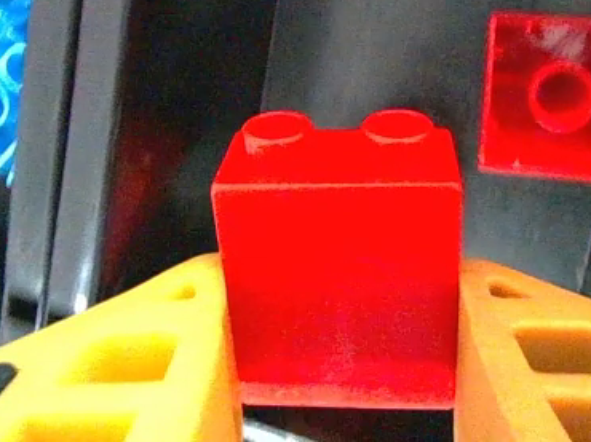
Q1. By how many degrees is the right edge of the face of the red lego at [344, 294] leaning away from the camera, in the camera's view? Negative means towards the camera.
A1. -5

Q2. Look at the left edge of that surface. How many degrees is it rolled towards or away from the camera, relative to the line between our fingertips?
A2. 4° away from the camera

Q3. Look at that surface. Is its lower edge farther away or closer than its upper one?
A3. farther away

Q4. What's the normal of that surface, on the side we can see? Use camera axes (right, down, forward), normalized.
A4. x=-0.13, y=0.55, z=-0.82

